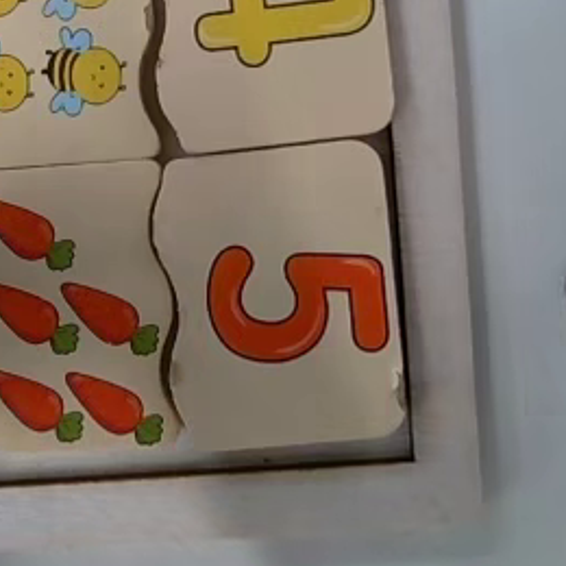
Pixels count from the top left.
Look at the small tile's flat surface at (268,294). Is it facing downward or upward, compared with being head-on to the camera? downward
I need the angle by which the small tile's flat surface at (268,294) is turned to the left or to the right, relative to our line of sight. 5° to the right
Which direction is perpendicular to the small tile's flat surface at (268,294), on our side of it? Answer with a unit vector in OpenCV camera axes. (0.10, 0.14, -0.99)
